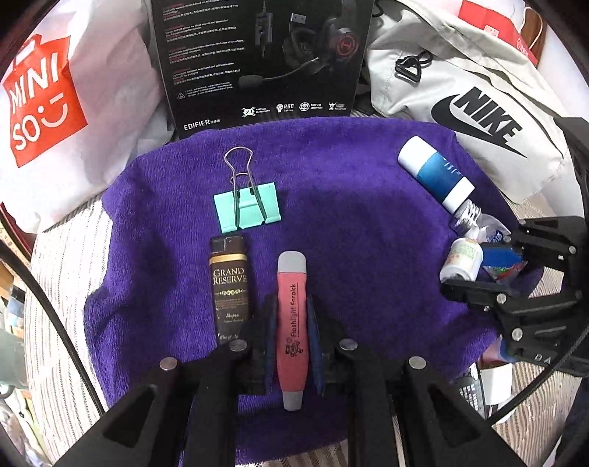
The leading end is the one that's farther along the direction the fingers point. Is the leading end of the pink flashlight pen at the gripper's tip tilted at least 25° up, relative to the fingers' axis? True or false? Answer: True.
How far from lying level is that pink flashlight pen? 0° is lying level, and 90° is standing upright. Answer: 2°.
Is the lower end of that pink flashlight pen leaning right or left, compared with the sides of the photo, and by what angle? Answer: 1° right.
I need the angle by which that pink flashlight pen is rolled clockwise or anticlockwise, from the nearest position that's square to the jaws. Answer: 1° anticlockwise.
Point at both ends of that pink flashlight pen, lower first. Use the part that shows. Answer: (293, 411) and (290, 250)
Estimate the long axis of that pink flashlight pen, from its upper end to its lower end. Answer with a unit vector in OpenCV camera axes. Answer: (0.02, 0.87, -0.49)
